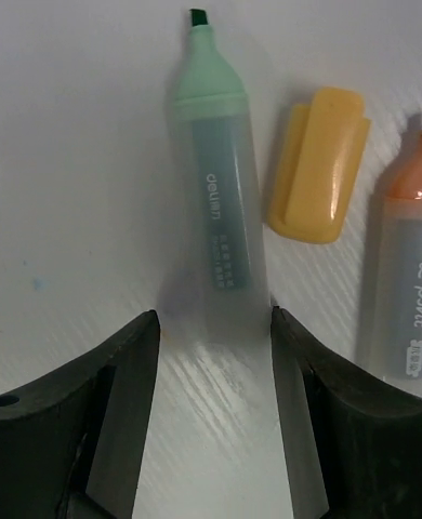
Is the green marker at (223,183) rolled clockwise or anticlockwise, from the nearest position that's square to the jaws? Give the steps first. Ends: upper (199,9); lower (244,338)
Axis, lower to upper (right, down, forward): (-0.14, -0.96, -0.22)
Fingers: (0.02, -0.76, 0.65)
Result: anticlockwise
